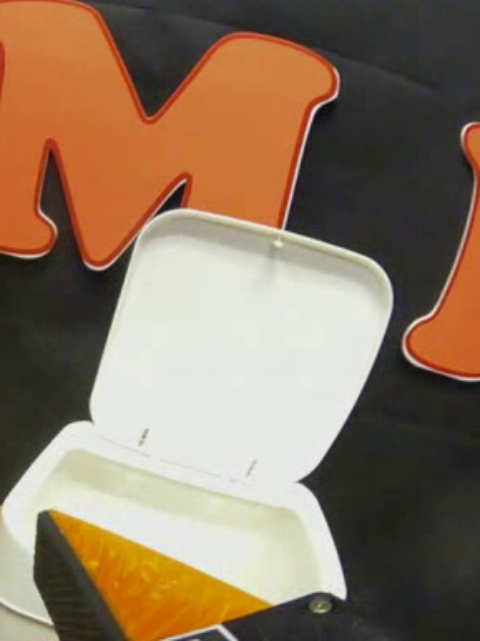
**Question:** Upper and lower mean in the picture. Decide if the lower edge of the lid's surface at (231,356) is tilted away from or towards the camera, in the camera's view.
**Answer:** Away from the camera

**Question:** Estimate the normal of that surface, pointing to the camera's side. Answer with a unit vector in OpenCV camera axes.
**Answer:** x=0.04, y=0.21, z=-0.98

